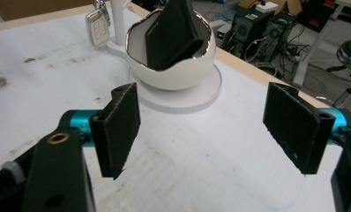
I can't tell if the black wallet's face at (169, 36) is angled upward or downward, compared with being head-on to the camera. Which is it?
Up.
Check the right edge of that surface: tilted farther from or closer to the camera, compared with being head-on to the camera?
Closer.
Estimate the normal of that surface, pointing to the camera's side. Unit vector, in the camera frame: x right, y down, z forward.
x=-0.80, y=-0.14, z=-0.58
